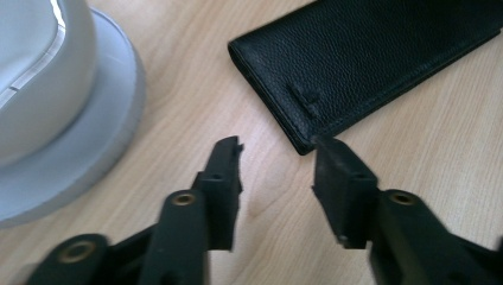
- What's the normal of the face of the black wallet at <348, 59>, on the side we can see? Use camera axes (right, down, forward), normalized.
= (0.00, -0.32, -0.95)
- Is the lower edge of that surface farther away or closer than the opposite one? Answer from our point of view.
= closer
